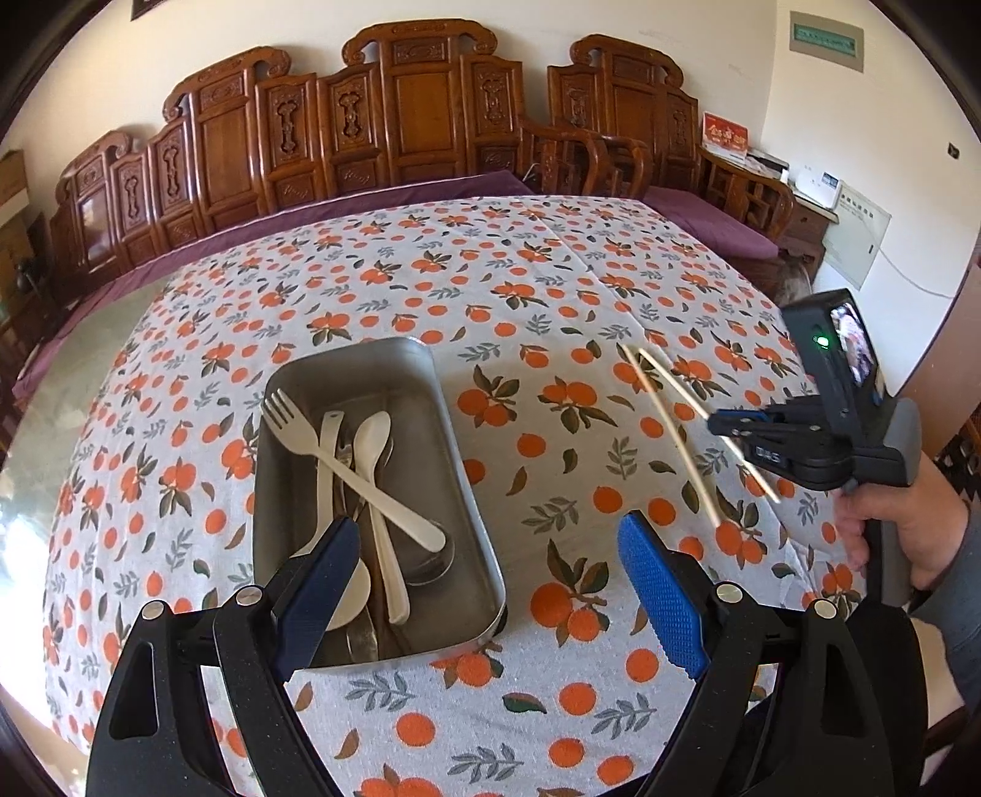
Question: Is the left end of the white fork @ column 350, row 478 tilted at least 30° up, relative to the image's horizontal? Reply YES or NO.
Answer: YES

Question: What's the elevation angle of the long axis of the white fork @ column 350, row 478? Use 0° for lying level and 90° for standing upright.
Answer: 8°

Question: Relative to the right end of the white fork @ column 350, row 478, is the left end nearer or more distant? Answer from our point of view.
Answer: More distant

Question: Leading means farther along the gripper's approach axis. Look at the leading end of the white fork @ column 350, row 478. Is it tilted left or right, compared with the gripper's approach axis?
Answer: Left

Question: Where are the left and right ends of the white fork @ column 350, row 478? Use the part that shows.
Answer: column 262, row 403 and column 444, row 546

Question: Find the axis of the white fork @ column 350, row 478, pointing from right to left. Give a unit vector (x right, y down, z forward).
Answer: [-0.84, -0.49, 0.24]

